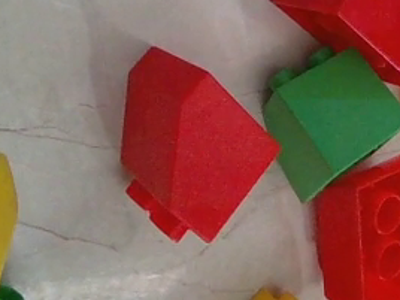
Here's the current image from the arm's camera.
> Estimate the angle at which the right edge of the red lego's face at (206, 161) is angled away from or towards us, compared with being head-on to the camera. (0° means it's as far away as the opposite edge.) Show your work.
Normal (right, down, forward): [0.45, 0.31, -0.84]
Result: Away by 29°.
